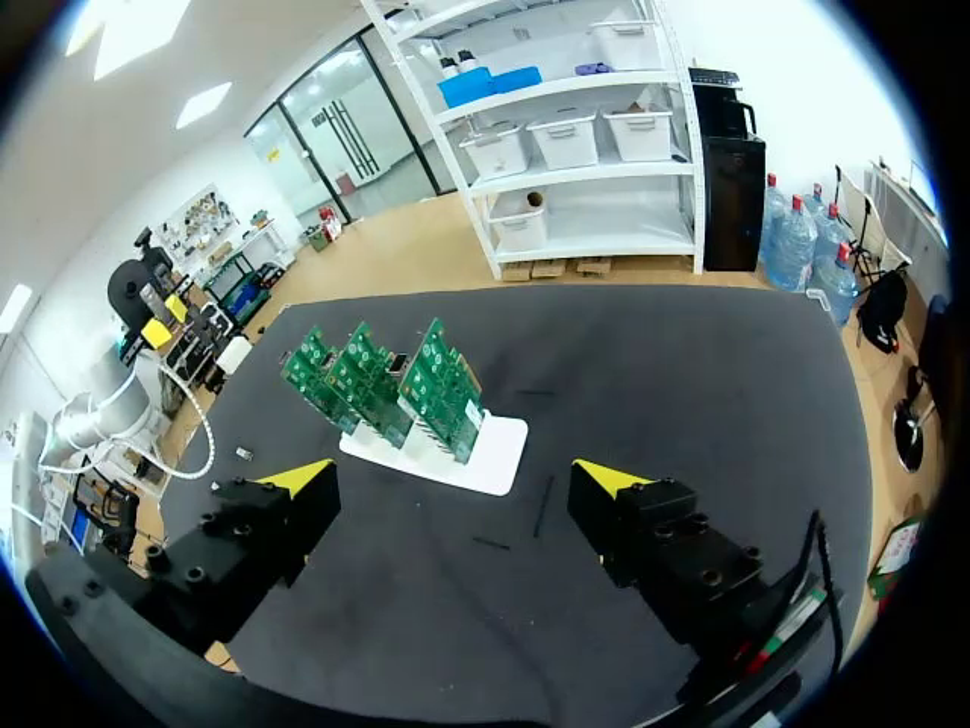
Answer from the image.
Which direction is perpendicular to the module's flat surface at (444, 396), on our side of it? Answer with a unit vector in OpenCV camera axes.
(0.90, 0.04, -0.43)
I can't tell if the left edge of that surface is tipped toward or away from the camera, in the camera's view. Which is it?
toward
